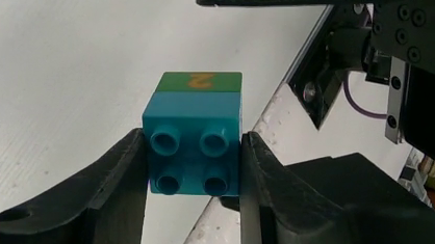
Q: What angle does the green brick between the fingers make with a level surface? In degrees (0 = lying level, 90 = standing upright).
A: 47°
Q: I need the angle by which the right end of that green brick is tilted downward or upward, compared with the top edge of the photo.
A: 1° down
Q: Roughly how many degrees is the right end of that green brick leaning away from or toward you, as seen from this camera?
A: 5° toward
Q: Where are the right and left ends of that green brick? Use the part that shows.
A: column 241, row 82 and column 156, row 81
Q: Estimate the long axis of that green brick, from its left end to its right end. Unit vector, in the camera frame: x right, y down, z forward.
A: x=1.00, y=0.02, z=-0.04
